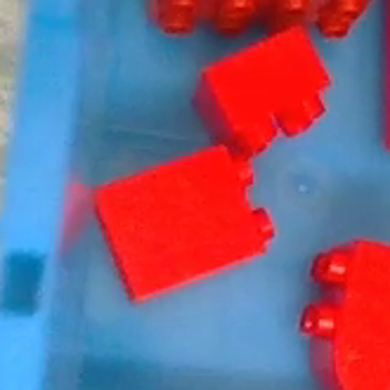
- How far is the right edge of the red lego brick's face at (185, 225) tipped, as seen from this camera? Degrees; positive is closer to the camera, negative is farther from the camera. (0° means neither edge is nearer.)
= -4
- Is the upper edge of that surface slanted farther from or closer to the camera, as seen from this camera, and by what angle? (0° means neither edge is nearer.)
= 6° farther
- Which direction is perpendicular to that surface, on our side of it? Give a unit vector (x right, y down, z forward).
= (0.07, -0.13, -0.99)
